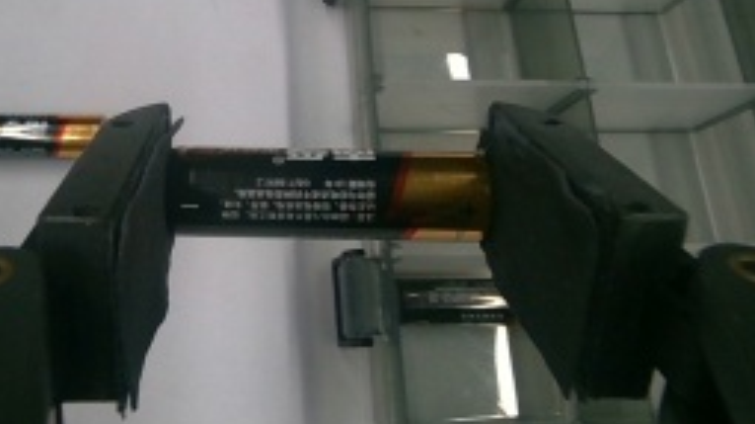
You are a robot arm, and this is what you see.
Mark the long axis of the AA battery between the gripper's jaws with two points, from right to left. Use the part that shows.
column 489, row 201 and column 168, row 190
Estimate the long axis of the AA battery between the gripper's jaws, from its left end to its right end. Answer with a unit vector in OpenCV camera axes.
(0.99, 0.02, 0.12)
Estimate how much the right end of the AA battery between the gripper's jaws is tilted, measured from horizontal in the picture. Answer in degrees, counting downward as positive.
2
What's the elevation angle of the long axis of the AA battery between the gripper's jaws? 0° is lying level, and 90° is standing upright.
6°.
